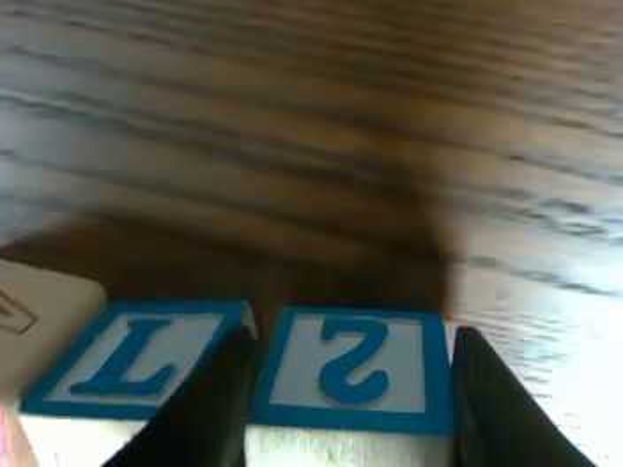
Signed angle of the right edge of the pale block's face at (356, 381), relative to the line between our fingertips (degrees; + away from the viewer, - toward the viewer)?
-2

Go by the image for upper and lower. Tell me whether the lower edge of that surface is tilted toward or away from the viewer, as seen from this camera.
toward

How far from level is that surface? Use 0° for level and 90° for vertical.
89 degrees

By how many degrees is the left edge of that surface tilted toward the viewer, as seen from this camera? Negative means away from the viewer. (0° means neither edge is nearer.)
-2

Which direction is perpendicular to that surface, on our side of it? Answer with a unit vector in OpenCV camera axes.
(-0.06, -0.87, -0.49)

